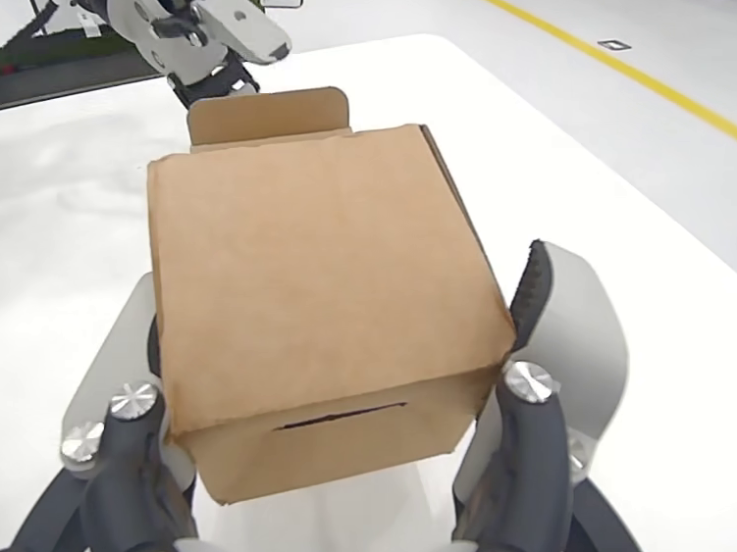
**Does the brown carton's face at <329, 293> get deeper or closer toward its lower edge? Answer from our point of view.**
Closer

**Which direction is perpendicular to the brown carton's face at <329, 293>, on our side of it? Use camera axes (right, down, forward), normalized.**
[0.05, -0.54, -0.84]

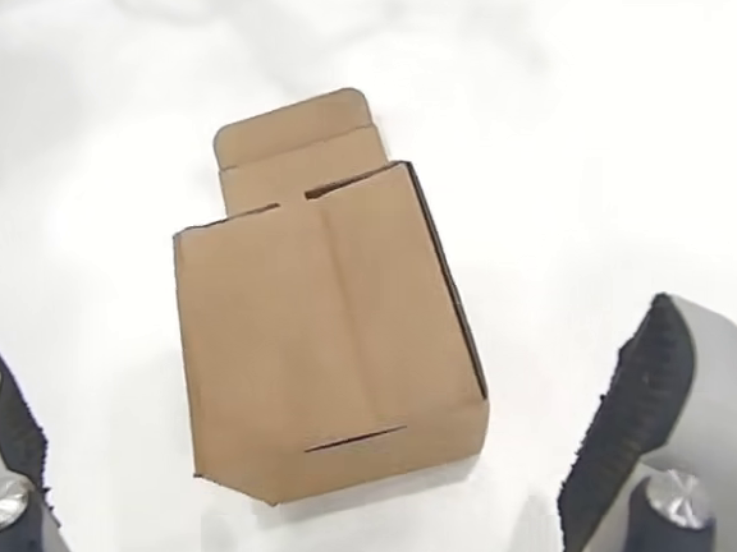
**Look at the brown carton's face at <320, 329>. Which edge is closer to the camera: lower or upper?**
The lower edge

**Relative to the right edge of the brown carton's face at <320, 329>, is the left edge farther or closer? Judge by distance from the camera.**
Farther

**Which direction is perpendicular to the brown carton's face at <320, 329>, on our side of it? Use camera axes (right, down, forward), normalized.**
[-0.16, -0.40, -0.90]

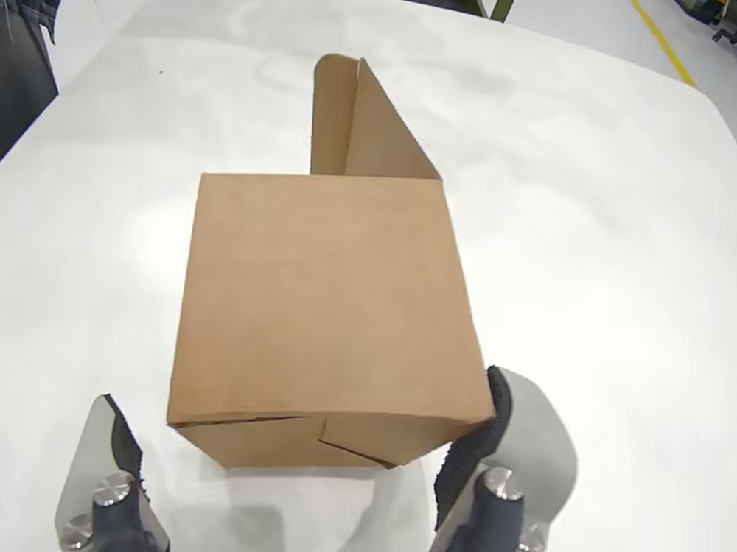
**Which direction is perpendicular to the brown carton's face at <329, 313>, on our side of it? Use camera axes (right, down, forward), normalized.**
[0.16, -0.57, -0.80]

